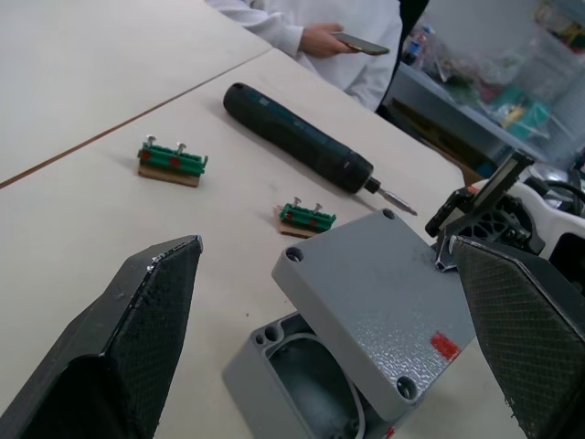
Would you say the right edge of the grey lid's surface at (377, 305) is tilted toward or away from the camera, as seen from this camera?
away from the camera

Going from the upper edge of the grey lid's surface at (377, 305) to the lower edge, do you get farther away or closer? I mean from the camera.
closer

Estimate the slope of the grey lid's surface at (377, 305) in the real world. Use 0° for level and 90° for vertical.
6 degrees

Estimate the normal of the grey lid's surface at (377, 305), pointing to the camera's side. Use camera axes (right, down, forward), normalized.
x=0.36, y=-0.69, z=-0.63

